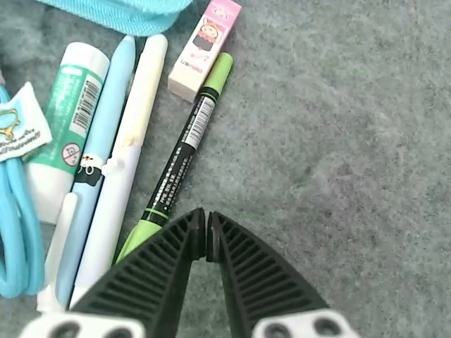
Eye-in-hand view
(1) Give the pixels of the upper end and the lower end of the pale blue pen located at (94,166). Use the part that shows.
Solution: (129,35) and (57,306)
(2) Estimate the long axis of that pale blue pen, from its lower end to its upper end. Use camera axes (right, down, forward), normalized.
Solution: x=0.13, y=-0.95, z=0.29
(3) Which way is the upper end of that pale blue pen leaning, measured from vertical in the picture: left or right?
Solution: right
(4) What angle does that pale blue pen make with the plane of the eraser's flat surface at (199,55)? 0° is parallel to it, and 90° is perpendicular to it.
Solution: 1°
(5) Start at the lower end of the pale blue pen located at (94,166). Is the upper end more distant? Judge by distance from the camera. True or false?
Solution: true
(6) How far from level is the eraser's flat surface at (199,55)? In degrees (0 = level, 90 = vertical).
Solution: 3°
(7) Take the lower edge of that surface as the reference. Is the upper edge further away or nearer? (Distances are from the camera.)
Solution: further away
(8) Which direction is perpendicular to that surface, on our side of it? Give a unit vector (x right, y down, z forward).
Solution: x=0.23, y=-0.23, z=-0.95
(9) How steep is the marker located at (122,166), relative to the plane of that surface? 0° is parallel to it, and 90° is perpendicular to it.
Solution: 1°
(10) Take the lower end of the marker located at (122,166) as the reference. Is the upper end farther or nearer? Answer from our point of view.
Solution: farther
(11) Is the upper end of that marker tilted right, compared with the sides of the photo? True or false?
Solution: true
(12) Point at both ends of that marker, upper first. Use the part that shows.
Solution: (159,33) and (83,308)
